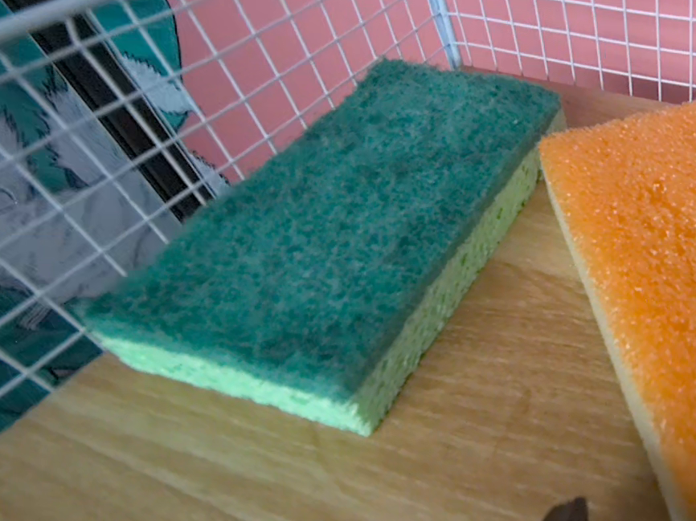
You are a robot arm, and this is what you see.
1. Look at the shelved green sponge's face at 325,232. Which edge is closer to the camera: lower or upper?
Lower
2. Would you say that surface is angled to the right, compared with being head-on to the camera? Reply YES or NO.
NO
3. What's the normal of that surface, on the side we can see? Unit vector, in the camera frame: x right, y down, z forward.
[-0.36, -0.68, -0.64]
